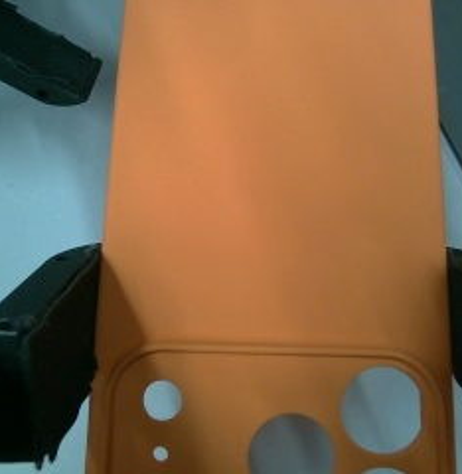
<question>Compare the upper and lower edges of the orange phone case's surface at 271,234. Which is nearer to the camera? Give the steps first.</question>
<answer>Normal (right, down, forward): [-0.01, -0.20, -0.98]
Result: the lower edge</answer>
